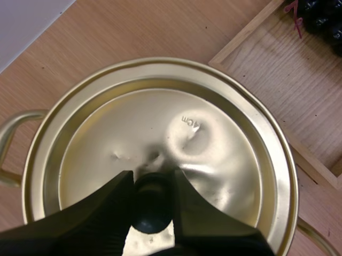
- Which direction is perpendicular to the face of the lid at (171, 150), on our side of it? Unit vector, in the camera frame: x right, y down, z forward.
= [-0.06, 0.01, -1.00]
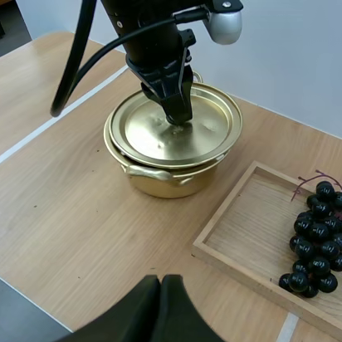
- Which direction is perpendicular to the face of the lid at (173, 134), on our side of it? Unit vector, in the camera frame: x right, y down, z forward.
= [-0.02, -0.70, -0.72]
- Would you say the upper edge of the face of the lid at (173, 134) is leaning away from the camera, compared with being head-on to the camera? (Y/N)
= Y
